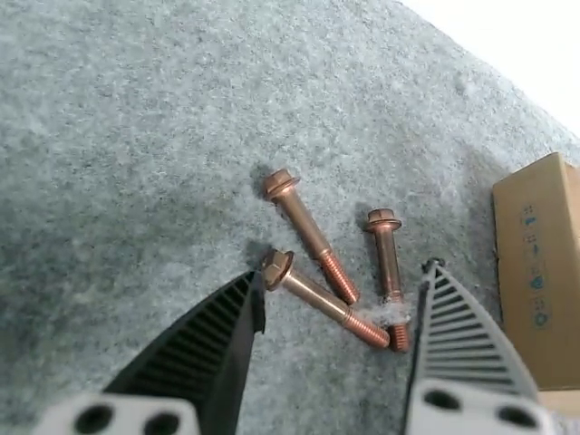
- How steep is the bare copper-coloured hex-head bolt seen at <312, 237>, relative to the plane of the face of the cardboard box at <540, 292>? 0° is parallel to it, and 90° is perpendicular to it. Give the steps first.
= Ends: upper <272, 174>; lower <354, 302>
Axis, lower to upper (right, down, forward): [-0.54, -0.84, 0.05]
Other normal: [-0.89, -0.30, -0.35]
Result: 45 degrees.
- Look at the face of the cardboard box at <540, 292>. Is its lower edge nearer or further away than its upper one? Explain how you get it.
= Normal (right, down, forward): [-0.89, -0.30, -0.35]
Result: Nearer.
